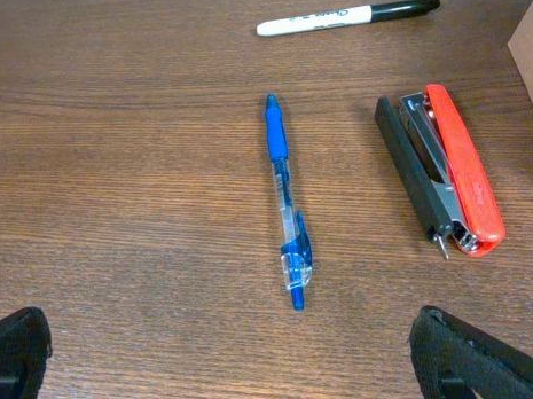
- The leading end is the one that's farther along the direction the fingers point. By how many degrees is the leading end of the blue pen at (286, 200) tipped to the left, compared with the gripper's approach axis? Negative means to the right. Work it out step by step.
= Ends: upper (268, 94); lower (304, 309)
Axis, lower to upper (right, down, forward): [-0.12, -0.88, 0.46]
Fingers: [-0.07, -0.46, 0.89]
Result: 6
